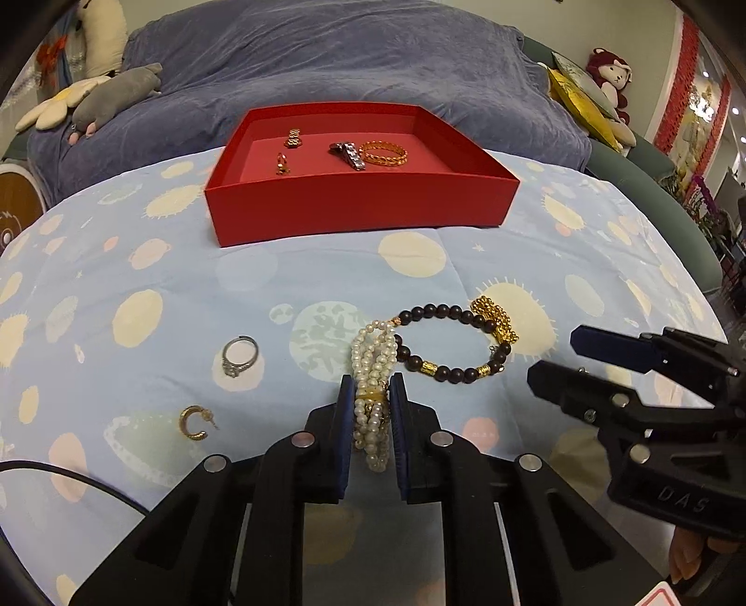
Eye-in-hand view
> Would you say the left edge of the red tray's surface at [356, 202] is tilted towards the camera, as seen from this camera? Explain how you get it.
Normal (right, down, forward): [0.23, 0.77, -0.59]
Result: Yes.
